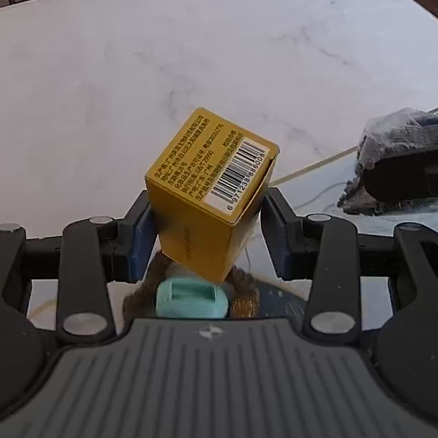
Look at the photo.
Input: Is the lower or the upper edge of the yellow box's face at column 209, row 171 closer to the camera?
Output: The lower edge.
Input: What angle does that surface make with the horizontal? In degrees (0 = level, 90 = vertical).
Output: 6 degrees.
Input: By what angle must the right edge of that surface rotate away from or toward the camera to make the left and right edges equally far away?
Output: Turn it toward the camera by 6 degrees.
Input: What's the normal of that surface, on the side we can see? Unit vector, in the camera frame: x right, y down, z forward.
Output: (0.11, -0.39, -0.92)
